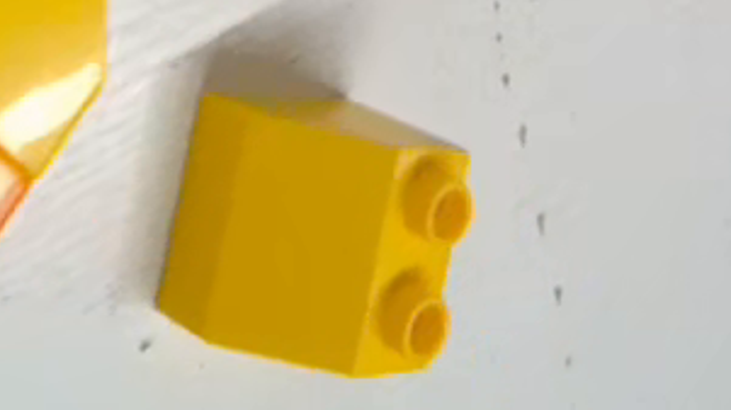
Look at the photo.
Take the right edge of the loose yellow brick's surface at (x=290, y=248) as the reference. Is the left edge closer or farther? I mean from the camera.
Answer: Farther
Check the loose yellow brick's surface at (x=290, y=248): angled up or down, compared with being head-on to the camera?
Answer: Down
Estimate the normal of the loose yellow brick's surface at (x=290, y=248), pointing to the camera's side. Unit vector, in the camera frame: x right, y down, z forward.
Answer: x=-0.25, y=0.23, z=-0.94
